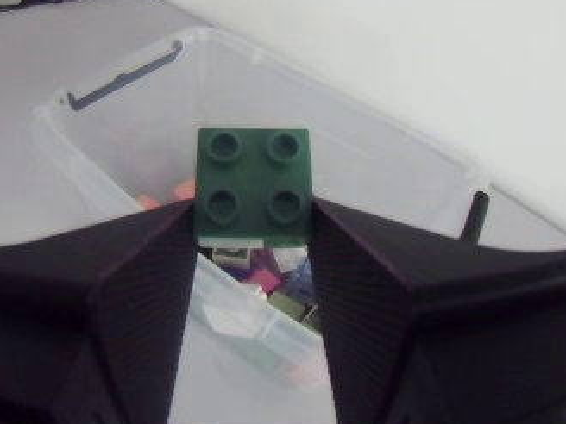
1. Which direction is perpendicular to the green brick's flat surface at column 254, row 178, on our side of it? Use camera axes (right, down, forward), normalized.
(0.08, -0.16, -0.98)
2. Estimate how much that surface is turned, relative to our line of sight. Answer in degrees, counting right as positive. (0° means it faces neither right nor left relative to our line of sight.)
1
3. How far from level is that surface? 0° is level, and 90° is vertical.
28 deg
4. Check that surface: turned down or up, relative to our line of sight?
Up
